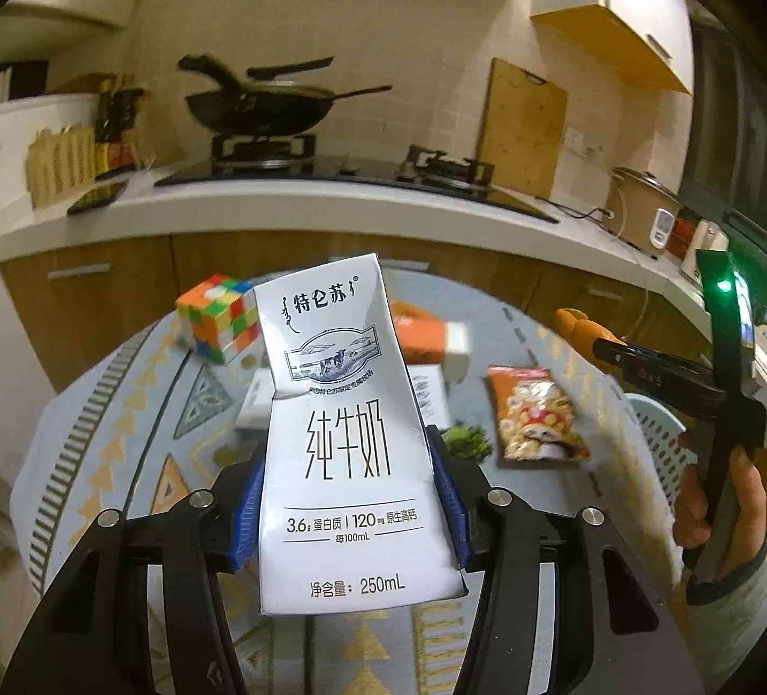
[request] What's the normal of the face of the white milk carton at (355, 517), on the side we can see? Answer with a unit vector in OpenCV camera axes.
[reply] x=0.01, y=-0.78, z=-0.62
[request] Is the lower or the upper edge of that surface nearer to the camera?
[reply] Lower
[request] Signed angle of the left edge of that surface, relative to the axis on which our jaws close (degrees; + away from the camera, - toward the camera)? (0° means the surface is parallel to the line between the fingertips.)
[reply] 3
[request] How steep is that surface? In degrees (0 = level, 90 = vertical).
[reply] 8°
